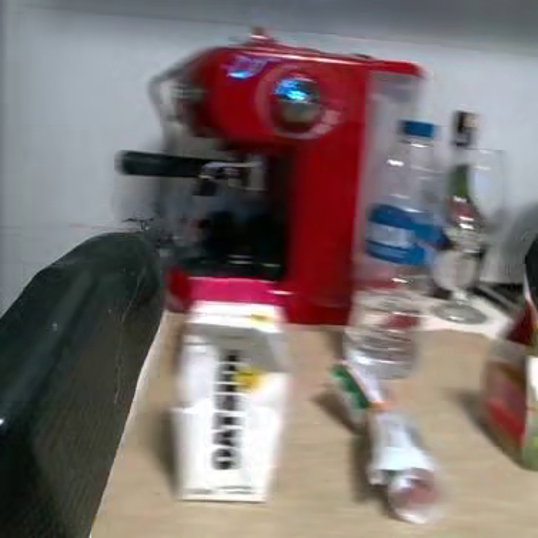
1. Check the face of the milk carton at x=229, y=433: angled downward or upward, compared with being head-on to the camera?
down
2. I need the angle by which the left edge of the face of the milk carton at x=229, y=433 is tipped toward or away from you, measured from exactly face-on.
2° toward
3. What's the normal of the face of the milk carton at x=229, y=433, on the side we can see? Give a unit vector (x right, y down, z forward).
x=0.09, y=0.10, z=-0.99
